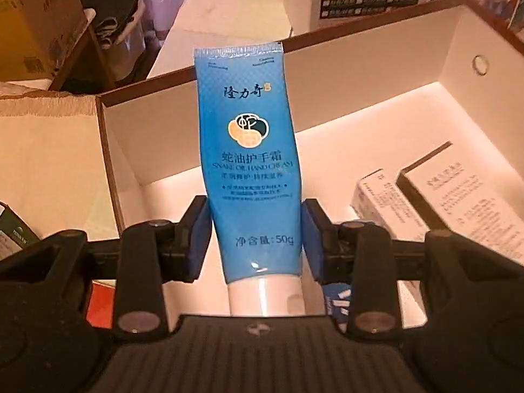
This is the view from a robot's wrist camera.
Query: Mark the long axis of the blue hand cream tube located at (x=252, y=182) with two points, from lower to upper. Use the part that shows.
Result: (x=266, y=318) and (x=239, y=44)
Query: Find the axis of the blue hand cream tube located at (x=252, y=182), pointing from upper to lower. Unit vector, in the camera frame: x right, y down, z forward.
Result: x=0.10, y=0.95, z=-0.29
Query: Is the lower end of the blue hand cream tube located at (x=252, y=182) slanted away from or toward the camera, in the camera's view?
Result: Toward the camera
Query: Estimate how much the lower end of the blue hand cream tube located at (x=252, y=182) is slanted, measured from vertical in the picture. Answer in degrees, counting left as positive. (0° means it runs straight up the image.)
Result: -6
